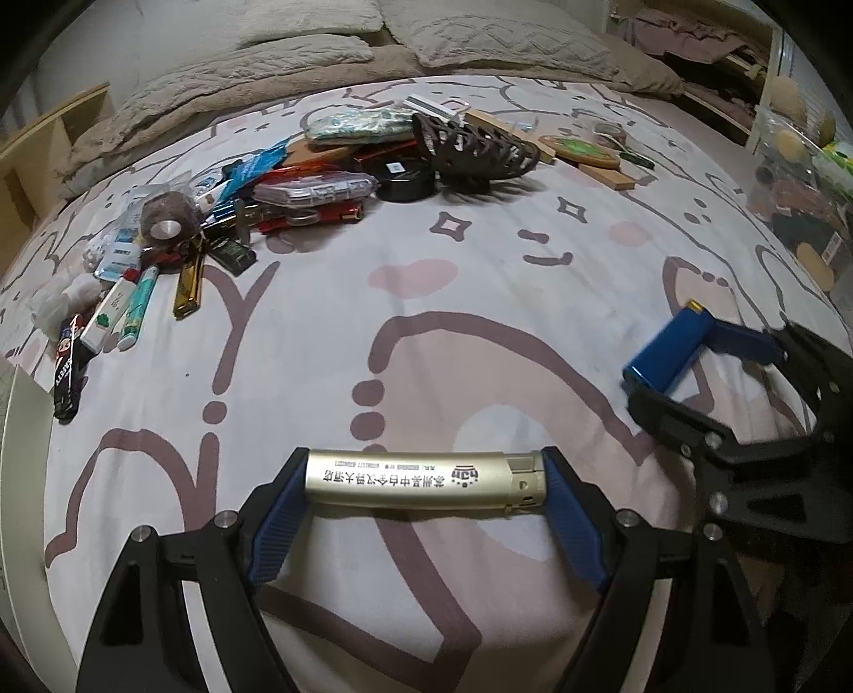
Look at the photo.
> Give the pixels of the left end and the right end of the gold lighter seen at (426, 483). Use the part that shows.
(305, 474) and (547, 482)
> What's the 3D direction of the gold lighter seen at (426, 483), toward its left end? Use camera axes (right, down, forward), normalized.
x=-1.00, y=-0.01, z=0.05
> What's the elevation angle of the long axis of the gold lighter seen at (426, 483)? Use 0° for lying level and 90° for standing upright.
0 degrees.
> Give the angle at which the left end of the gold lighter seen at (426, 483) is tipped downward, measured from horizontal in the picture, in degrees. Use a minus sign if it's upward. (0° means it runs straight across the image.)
-2
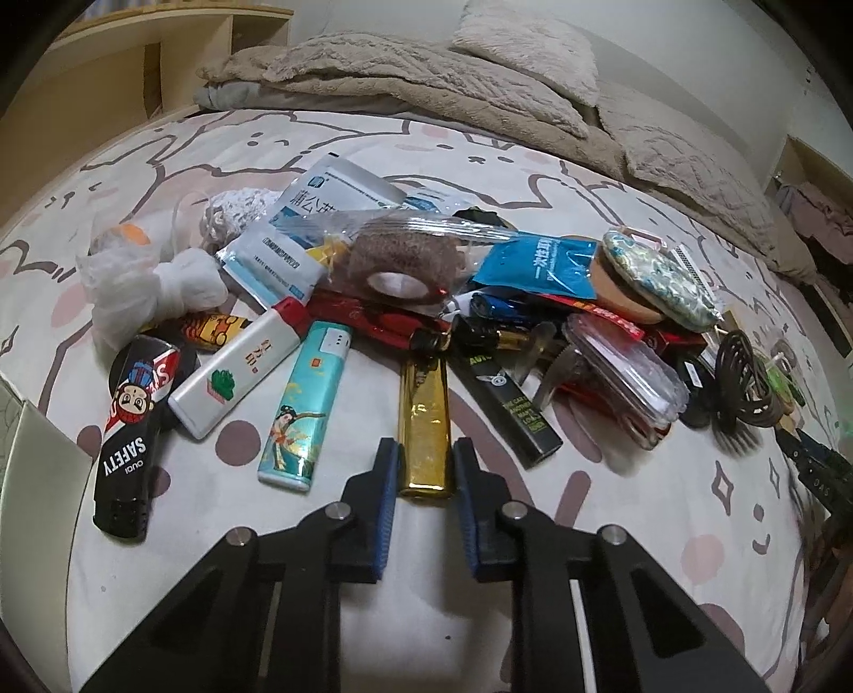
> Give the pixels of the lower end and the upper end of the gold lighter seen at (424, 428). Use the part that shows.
(426, 498) and (422, 357)
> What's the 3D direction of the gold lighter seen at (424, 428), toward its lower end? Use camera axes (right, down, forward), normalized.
x=0.03, y=0.73, z=-0.68
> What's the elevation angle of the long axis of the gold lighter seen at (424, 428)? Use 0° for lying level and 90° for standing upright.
3 degrees.
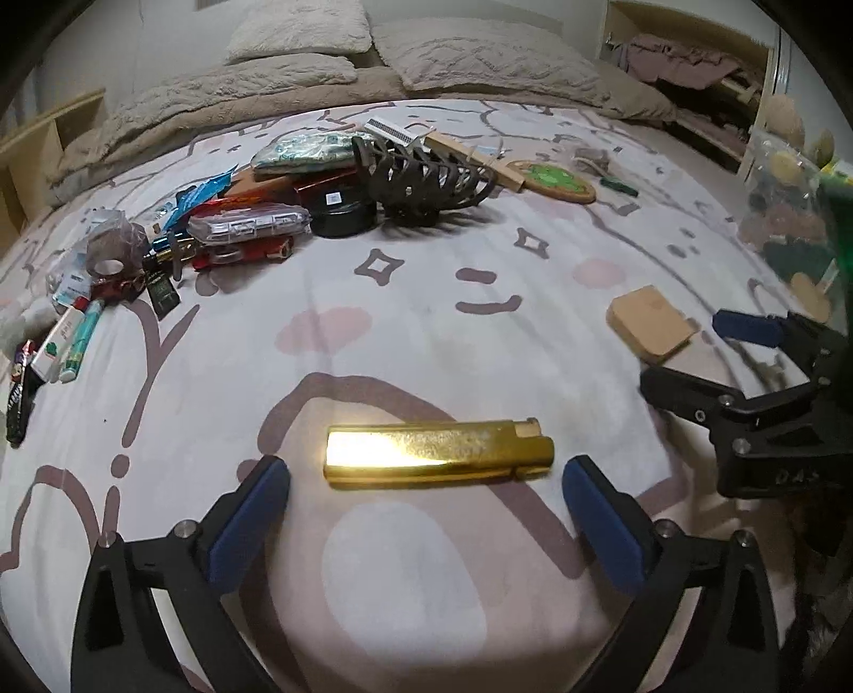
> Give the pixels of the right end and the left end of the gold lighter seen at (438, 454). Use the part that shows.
(553, 445) and (323, 455)
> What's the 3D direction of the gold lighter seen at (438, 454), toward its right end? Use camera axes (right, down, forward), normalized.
x=1.00, y=-0.02, z=0.06
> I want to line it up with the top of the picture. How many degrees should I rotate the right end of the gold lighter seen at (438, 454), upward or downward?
Turn it 2 degrees down.
